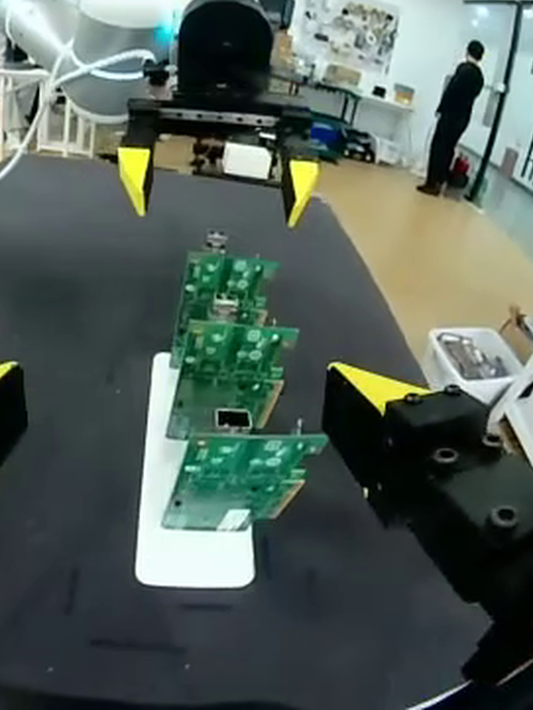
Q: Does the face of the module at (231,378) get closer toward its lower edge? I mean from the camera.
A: no
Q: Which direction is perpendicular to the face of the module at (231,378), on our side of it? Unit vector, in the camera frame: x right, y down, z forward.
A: x=0.15, y=0.69, z=-0.71
